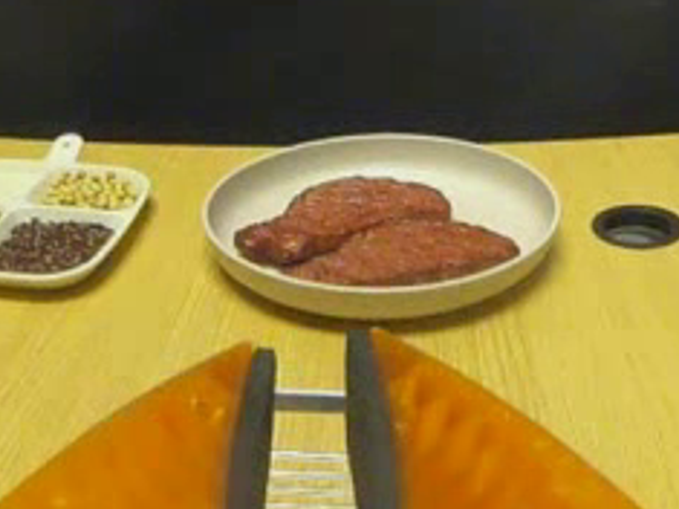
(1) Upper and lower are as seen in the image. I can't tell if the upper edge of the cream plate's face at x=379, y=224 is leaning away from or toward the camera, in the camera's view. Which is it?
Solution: away
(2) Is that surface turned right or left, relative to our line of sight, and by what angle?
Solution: 2 deg left
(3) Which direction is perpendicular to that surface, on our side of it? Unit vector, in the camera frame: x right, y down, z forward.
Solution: (-0.03, -0.85, -0.52)
